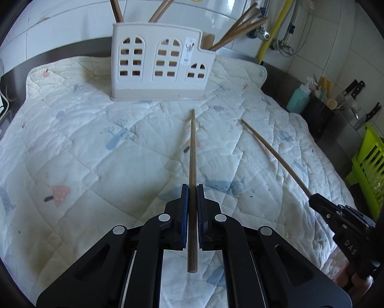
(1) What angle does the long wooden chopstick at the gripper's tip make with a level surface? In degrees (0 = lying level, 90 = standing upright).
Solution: 6 degrees
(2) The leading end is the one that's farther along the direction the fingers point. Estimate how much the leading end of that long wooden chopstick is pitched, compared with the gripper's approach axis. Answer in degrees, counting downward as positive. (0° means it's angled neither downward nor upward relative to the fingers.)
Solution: -24
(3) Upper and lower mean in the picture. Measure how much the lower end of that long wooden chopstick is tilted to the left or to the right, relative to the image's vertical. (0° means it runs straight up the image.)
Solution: 0 degrees
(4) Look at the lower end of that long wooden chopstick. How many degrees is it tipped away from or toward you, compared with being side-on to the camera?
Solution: 50 degrees toward me
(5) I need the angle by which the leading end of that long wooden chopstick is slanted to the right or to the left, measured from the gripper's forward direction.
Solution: 0 degrees
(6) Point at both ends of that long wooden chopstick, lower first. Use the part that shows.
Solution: 192,273 and 193,109
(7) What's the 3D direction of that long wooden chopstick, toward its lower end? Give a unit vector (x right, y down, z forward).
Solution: (-0.01, 0.65, -0.76)
